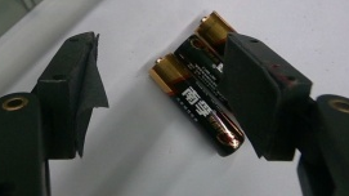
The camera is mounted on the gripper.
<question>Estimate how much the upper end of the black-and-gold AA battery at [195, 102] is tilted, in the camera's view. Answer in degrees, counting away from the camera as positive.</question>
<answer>-6</answer>
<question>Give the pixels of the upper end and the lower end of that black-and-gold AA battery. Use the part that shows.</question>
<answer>[156, 60] and [237, 148]</answer>
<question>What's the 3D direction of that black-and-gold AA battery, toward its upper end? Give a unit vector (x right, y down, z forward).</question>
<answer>x=-0.67, y=-0.74, z=-0.04</answer>
